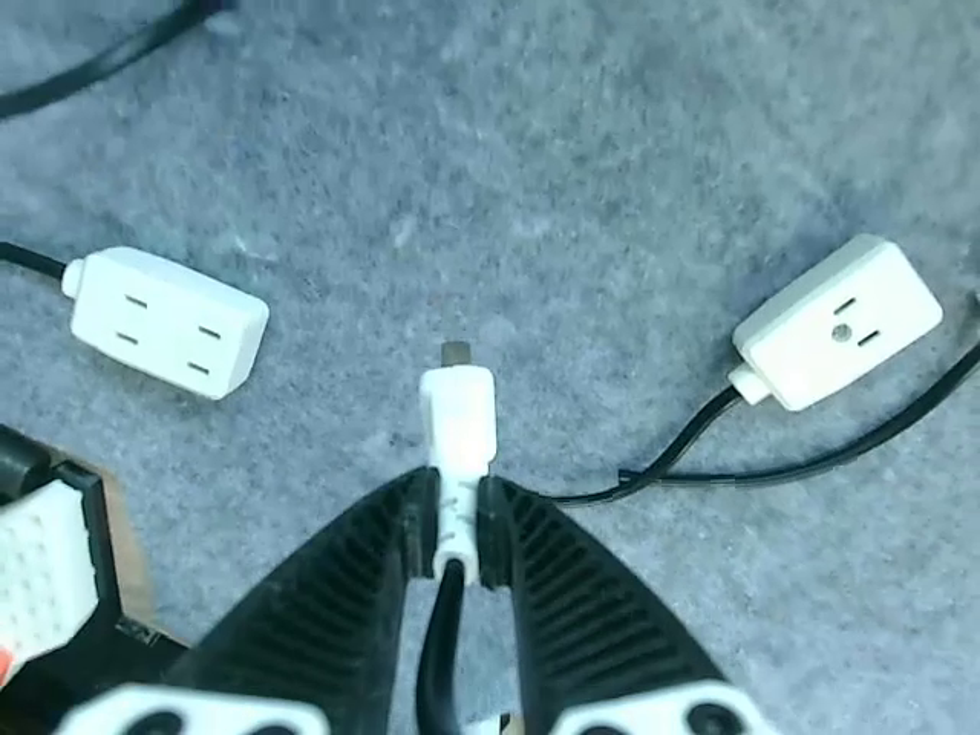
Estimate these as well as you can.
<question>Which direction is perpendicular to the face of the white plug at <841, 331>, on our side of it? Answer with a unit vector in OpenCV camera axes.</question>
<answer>x=-0.09, y=0.31, z=-0.95</answer>
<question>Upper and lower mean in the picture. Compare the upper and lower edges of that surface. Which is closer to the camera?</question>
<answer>Upper.</answer>
